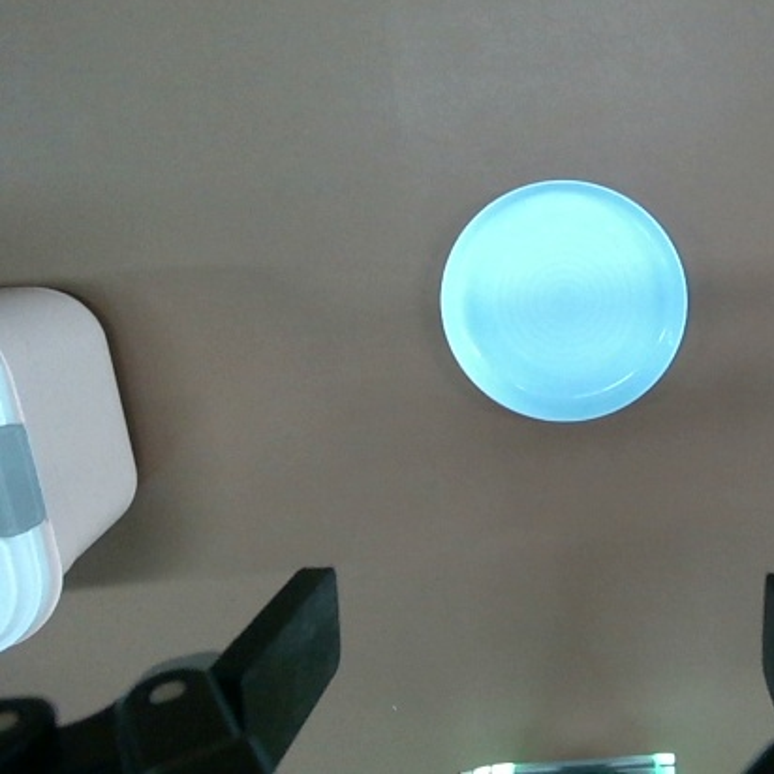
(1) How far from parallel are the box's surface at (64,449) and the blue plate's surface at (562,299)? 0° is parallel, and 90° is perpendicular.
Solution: 77°.
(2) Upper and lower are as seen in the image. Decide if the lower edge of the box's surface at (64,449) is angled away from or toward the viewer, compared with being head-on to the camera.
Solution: Toward the viewer.
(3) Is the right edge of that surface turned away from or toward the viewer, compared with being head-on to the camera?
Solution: Away from the viewer.
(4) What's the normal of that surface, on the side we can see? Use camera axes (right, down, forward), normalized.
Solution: (0.99, -0.11, -0.06)
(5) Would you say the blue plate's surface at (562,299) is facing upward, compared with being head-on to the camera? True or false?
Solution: False.
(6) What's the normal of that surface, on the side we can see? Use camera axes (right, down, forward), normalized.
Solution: (-0.25, 0.30, -0.92)
